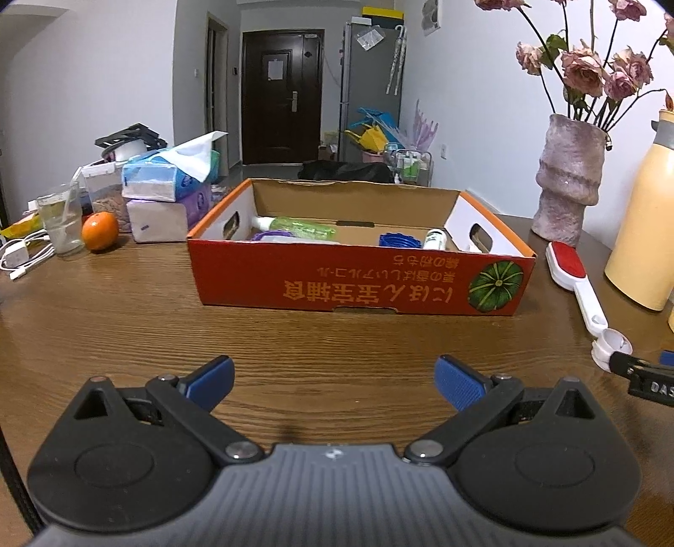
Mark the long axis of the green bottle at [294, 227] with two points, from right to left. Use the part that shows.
[335, 235] and [252, 220]

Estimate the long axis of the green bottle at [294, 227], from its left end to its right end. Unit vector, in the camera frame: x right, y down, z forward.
(0.89, 0.23, -0.40)

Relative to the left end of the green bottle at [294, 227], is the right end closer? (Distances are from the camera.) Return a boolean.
true

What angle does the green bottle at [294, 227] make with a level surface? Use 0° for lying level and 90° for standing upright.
2 deg

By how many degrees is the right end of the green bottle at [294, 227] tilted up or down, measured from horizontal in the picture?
11 deg down

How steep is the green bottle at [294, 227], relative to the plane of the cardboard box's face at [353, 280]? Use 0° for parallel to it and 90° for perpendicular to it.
27 deg

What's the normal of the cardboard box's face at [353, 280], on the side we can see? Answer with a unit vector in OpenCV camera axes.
(0.00, 0.54, -0.84)

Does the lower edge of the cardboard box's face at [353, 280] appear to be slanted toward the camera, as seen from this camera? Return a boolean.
false

